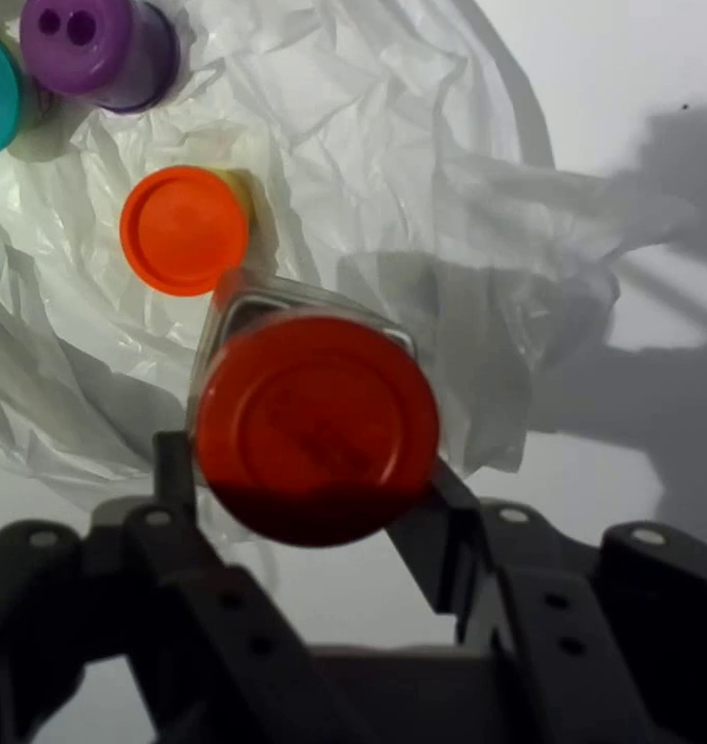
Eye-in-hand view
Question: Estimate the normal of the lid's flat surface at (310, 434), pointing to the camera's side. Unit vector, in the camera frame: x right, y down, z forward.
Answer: (0.20, 0.15, -0.97)

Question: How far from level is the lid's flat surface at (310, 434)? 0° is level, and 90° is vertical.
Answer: 21 degrees

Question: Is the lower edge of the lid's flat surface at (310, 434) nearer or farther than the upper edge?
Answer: farther

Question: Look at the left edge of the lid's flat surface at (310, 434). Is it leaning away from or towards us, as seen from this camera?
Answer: towards

